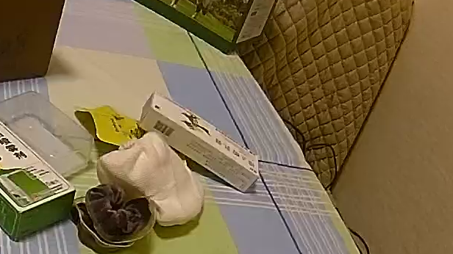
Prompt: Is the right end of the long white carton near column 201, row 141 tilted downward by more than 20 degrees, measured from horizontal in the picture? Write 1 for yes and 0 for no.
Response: 1

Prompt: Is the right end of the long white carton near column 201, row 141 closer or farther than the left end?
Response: farther

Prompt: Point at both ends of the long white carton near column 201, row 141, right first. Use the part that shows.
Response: column 257, row 182 and column 143, row 103

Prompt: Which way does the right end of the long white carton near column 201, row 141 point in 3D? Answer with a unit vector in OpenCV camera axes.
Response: [0.81, 0.55, 0.18]

